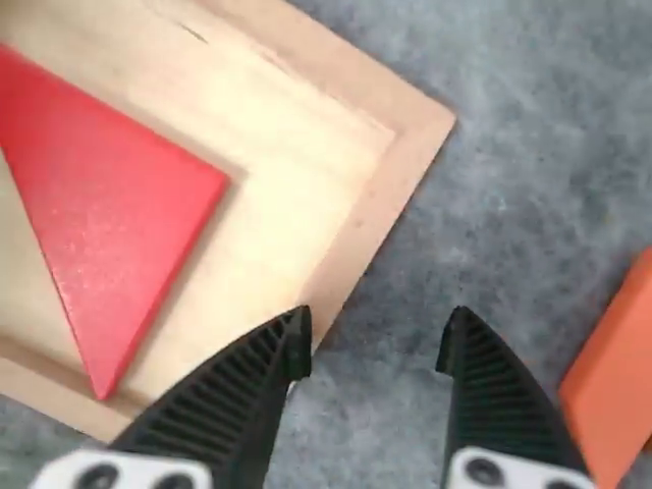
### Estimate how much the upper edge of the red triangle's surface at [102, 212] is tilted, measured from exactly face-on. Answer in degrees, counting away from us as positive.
-6

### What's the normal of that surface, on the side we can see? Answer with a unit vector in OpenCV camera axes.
x=-0.01, y=0.16, z=-0.99

